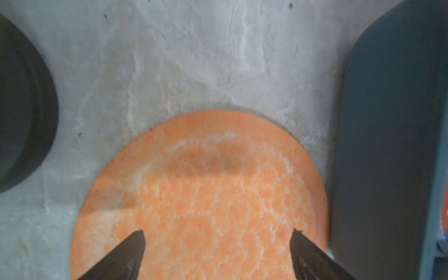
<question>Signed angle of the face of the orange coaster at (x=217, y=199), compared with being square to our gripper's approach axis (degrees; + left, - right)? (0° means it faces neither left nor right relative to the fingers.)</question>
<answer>-14</answer>
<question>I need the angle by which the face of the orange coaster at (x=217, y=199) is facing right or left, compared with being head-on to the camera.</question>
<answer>Right by 14 degrees.</answer>
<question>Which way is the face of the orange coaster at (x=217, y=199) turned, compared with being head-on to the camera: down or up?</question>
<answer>Down.</answer>
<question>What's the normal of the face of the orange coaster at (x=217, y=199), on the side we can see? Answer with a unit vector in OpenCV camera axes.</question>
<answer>x=0.25, y=0.09, z=-0.96</answer>
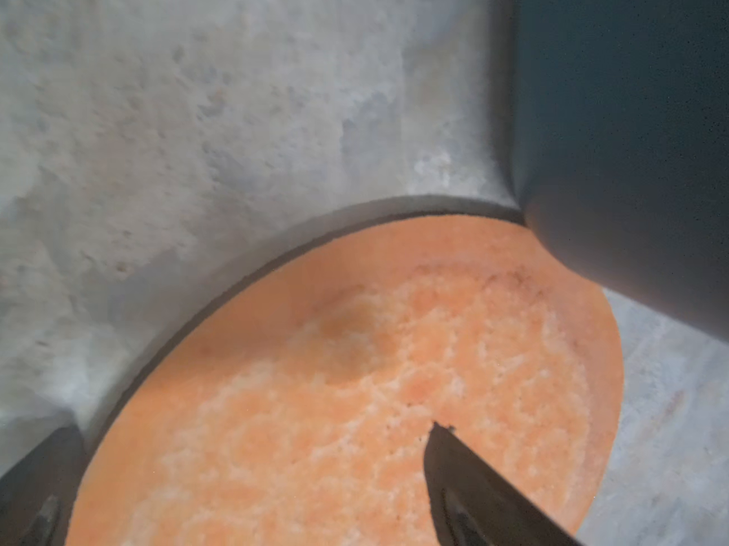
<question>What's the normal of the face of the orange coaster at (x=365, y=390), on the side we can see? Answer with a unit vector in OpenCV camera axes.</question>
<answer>x=0.51, y=0.38, z=-0.77</answer>
